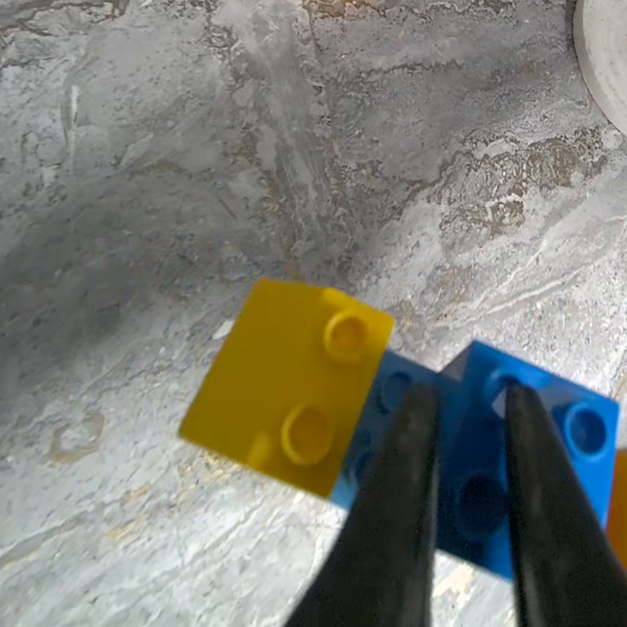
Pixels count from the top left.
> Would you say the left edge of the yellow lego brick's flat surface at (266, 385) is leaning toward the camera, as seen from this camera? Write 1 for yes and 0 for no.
0
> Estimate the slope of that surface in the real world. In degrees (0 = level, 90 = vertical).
42 deg.
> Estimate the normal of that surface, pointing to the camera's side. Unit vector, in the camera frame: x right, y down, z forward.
x=-0.46, y=-0.09, z=-0.89
